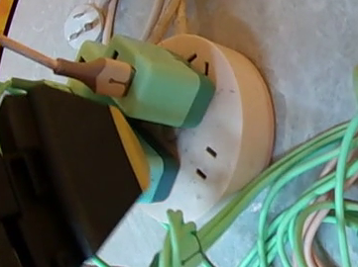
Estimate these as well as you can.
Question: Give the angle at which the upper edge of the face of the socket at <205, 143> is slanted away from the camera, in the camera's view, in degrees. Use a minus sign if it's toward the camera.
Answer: 6

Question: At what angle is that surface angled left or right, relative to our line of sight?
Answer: left by 37°

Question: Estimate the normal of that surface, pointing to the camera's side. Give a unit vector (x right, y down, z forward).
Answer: [-0.65, -0.10, -0.76]

